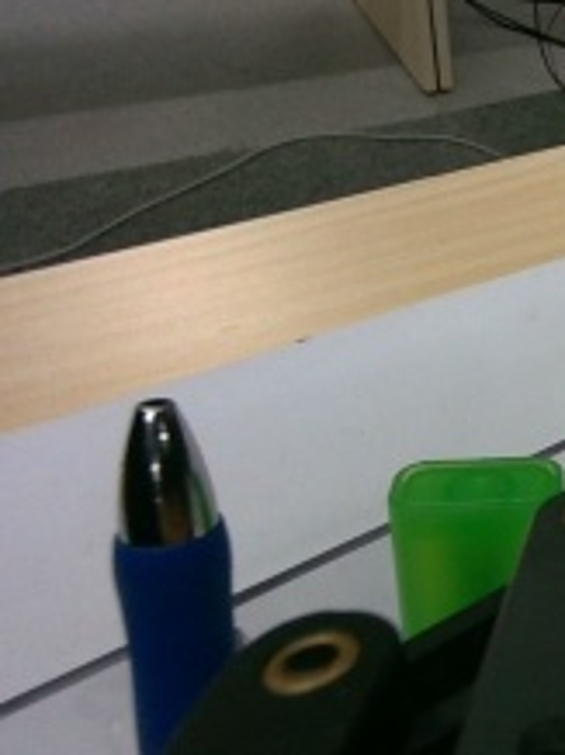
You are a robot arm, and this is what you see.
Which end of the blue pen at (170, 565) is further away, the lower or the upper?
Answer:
the lower end
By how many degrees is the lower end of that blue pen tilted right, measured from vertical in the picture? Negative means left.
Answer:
5
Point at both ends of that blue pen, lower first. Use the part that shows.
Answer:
(185, 742) and (155, 399)
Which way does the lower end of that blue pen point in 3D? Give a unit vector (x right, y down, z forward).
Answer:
(0.06, 0.97, 0.24)
